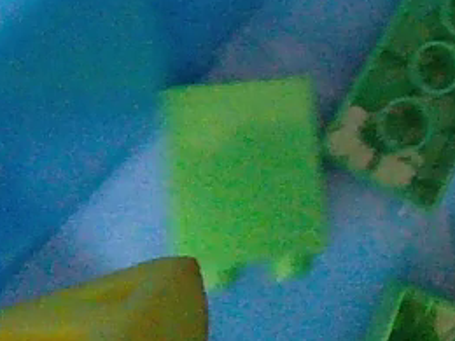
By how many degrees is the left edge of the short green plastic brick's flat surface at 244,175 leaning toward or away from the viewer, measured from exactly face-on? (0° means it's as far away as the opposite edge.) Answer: 1° away from the viewer.
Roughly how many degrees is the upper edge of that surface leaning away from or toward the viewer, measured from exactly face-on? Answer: 0°.
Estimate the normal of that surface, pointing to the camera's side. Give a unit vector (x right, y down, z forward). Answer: x=-0.04, y=0.00, z=-1.00
